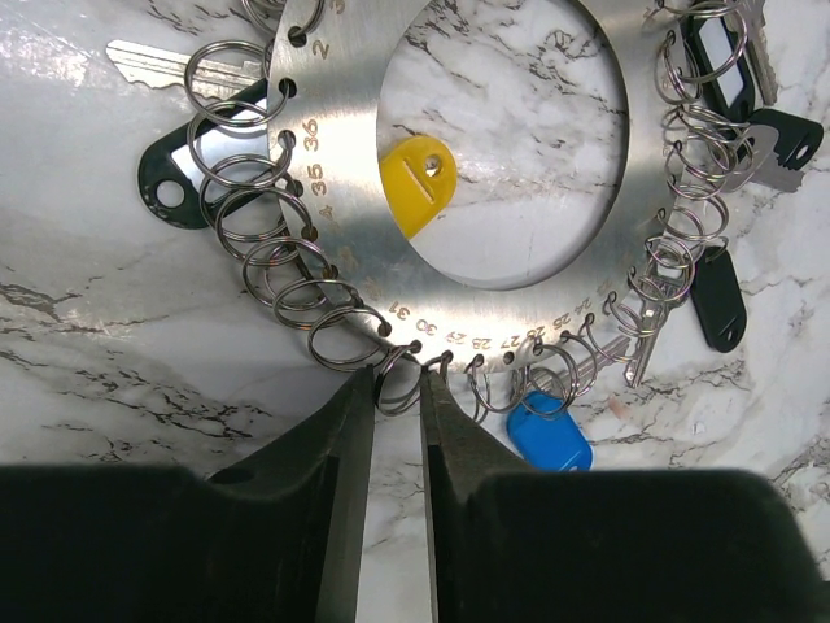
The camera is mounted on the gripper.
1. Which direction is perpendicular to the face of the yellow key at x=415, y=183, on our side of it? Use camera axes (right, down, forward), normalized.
[0.41, 0.21, -0.89]
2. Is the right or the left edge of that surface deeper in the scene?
Right
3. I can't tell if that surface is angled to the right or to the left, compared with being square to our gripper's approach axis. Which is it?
Right
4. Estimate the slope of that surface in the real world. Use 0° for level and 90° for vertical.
3°
